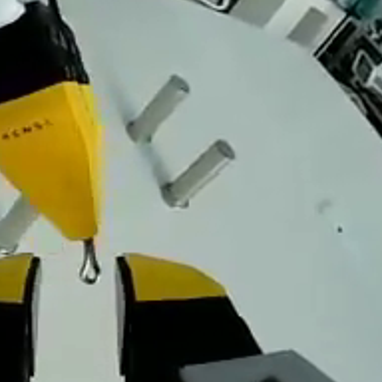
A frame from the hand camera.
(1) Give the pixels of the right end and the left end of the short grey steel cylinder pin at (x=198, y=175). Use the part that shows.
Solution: (x=229, y=145) and (x=167, y=203)
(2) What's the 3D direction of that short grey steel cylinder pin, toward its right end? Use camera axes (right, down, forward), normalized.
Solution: [0.62, -0.56, -0.55]
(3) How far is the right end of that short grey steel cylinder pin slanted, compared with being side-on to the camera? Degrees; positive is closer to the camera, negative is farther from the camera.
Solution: 31
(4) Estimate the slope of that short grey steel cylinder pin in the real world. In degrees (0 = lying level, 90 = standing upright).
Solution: 89 degrees.
